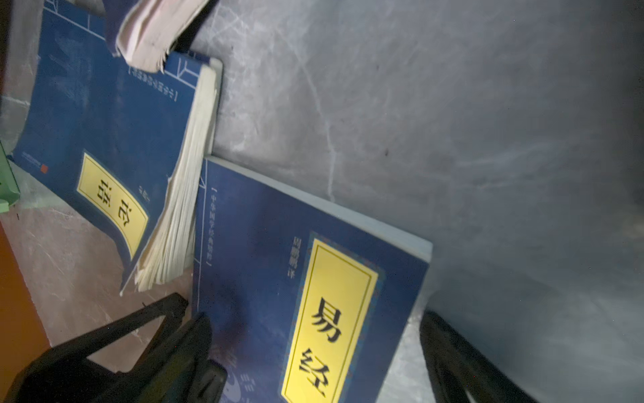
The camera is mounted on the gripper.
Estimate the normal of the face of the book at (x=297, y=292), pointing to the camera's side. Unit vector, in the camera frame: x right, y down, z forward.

x=-0.48, y=0.17, z=-0.86

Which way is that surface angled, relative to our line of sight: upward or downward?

Downward

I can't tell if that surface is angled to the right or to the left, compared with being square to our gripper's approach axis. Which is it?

To the left

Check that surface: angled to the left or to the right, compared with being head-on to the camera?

To the left

